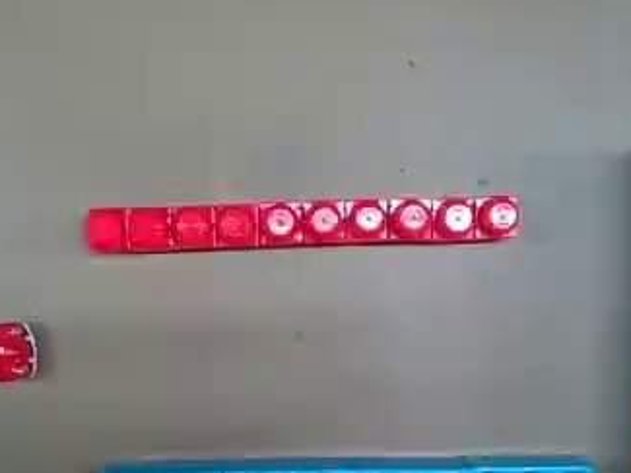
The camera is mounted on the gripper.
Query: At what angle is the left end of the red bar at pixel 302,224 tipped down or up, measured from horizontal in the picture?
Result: Down by 1 degree
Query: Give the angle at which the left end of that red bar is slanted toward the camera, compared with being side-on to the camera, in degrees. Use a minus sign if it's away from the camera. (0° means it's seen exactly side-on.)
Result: 0
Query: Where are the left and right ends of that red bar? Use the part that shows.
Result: 85,230 and 519,220
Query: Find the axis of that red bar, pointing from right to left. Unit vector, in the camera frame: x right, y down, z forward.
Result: [-1.00, 0.02, -0.01]
